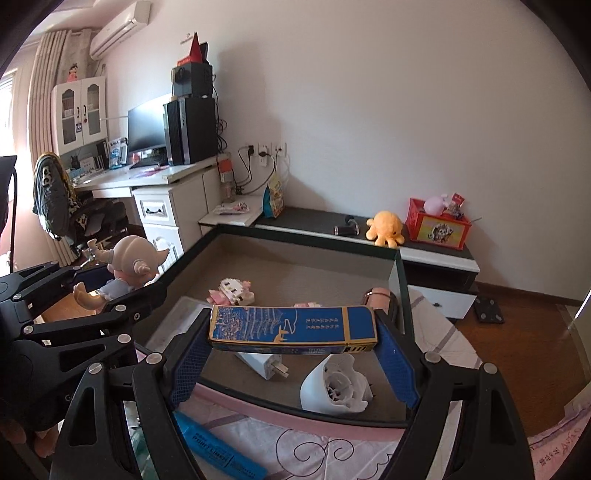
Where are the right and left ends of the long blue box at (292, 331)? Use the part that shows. (378, 326) and (207, 328)
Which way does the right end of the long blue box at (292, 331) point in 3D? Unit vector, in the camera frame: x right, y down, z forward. (1.00, -0.01, 0.03)
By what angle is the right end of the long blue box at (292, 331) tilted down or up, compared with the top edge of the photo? up by 1°
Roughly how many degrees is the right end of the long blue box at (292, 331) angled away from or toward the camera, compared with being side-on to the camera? away by 1°
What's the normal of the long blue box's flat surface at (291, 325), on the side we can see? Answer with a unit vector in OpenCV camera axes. (0.01, -0.73, -0.69)
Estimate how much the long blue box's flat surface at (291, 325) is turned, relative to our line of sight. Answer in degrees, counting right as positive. 0
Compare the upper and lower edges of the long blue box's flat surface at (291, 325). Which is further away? upper
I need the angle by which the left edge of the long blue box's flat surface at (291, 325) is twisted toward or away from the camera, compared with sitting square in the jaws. 0°
